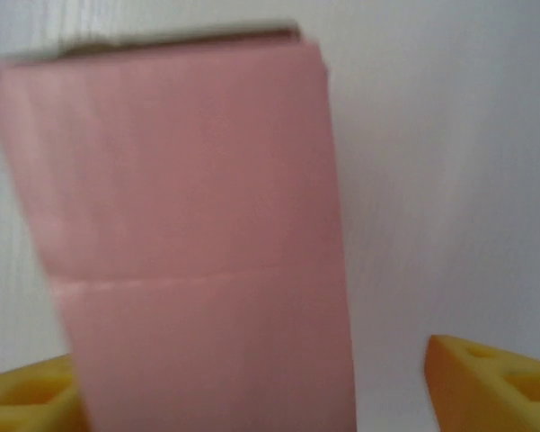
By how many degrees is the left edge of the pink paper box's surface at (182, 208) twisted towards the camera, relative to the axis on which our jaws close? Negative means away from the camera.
5
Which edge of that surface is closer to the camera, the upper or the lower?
Upper.
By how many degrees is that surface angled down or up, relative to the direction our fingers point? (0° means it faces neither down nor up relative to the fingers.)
12 degrees up.
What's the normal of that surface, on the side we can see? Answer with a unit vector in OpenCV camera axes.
x=0.02, y=0.24, z=-0.97
